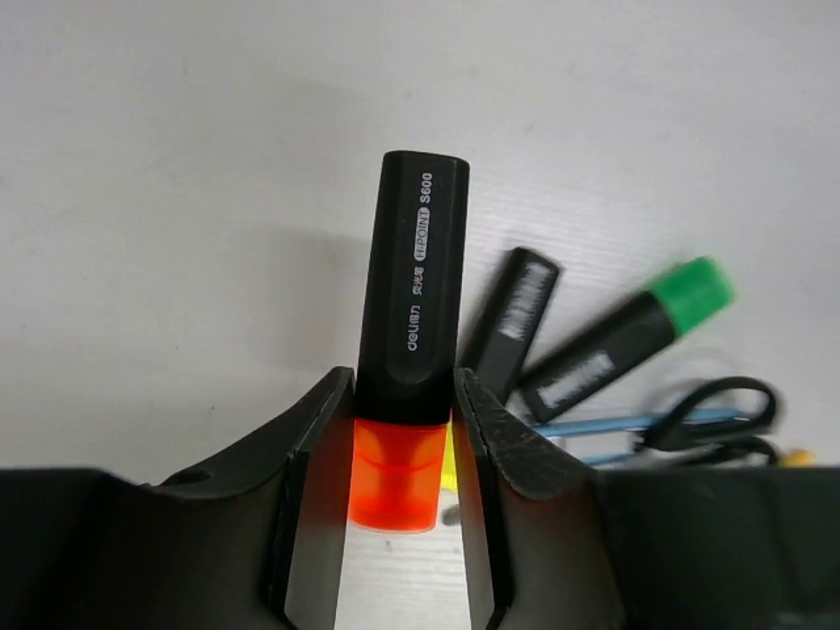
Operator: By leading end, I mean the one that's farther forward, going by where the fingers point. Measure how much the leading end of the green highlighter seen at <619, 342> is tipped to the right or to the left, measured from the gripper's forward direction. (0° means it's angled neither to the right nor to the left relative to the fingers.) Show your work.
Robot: Ends: right <722, 270>; left <526, 406>
Axis, left to right (right, down, forward): (0.84, -0.54, 0.09)
Fingers: (0.00, -0.77, 0.64)
Result: 61 deg to the right.
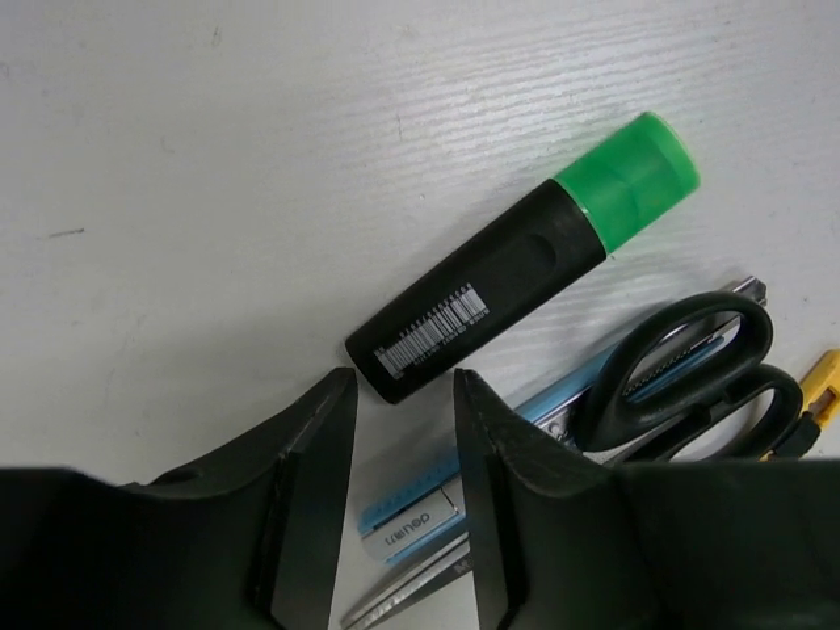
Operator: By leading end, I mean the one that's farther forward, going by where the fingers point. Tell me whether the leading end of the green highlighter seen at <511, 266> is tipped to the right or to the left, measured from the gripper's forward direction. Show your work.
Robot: Ends: right <679, 139>; left <365, 377>
Axis, left to right (right, down, forward): (0.79, -0.61, -0.08)
Fingers: (0.00, -0.77, 0.64)
Result: To the right.
